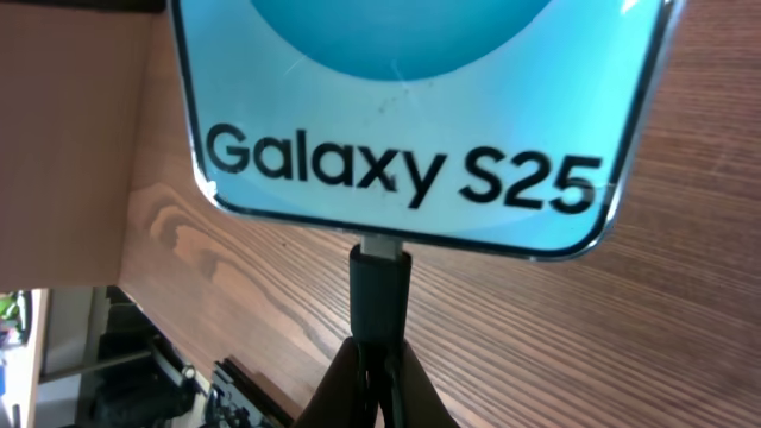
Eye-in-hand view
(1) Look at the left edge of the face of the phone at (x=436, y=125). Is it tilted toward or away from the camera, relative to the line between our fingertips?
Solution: Away from the camera
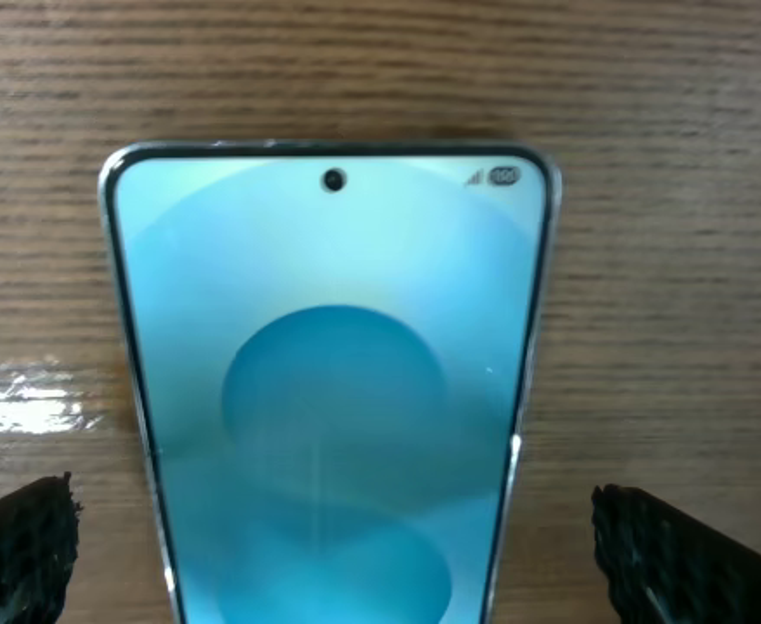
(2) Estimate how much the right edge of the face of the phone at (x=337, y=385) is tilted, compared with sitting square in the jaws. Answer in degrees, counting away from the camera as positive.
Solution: 5
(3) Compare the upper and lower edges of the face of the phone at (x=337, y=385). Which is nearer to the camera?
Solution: The upper edge
